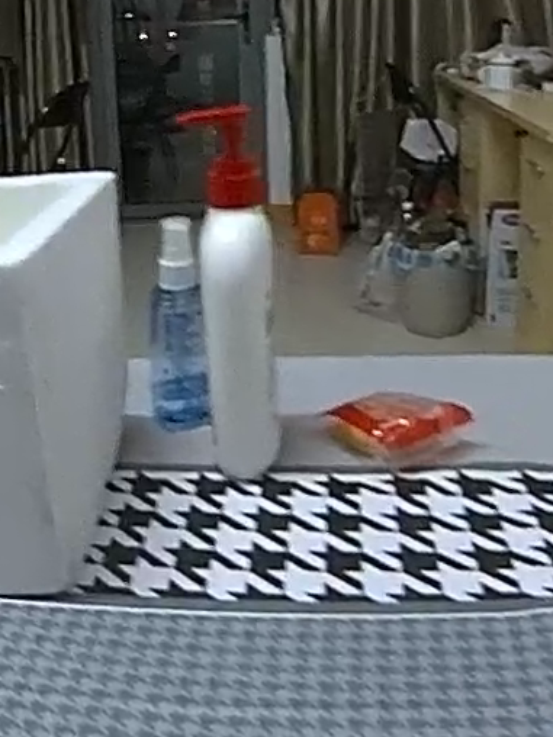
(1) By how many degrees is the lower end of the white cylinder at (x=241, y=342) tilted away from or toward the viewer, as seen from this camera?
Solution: 19° away from the viewer
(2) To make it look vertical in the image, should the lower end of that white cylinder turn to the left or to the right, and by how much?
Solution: Turn it 2° to the left
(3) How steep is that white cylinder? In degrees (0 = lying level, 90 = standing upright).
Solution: 87°
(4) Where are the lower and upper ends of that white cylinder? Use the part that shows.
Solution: (x=246, y=478) and (x=237, y=207)
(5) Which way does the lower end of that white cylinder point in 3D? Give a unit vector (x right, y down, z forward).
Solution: (0.02, 0.94, 0.35)
